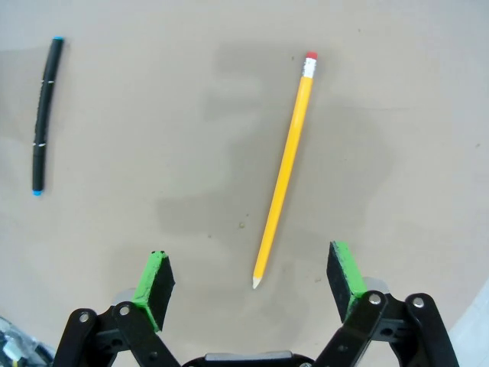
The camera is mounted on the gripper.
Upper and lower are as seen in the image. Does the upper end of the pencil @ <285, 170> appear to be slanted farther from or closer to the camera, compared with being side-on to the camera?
Closer.
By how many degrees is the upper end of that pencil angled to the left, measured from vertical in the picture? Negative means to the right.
-14
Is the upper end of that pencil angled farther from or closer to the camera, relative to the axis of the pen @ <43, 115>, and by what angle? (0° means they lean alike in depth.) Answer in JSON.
{"direction": "closer", "degrees": 3}
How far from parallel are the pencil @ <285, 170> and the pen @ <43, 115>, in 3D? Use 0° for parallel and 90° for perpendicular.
6 degrees.
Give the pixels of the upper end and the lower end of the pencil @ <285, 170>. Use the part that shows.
<312, 52> and <253, 288>
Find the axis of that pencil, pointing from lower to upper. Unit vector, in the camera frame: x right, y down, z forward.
[0.19, -0.93, -0.32]
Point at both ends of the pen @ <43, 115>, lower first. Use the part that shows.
<38, 195> and <59, 36>
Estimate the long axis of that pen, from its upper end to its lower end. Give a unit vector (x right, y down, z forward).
[-0.30, 0.91, 0.30]
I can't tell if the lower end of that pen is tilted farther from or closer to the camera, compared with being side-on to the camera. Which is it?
Farther.
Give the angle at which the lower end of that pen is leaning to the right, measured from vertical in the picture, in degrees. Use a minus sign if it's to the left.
-8
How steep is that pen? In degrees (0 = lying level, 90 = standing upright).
1 degree.
